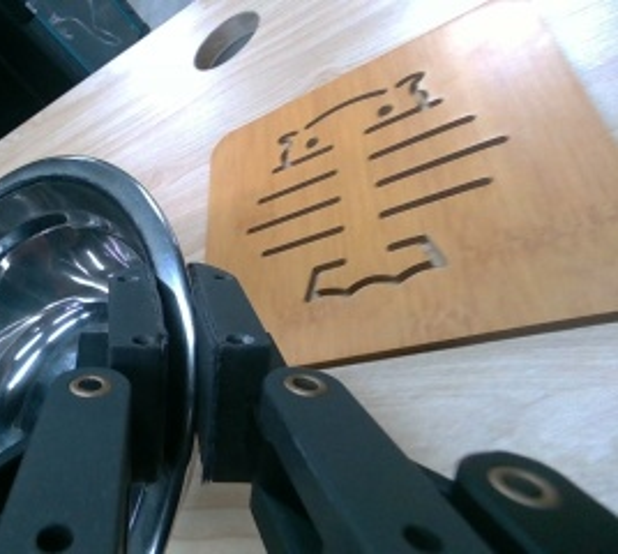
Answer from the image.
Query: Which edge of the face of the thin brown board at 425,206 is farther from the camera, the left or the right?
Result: Left
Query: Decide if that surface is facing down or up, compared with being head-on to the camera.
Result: Up
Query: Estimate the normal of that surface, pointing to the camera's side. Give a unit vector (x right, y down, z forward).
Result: [-0.41, -0.48, -0.77]
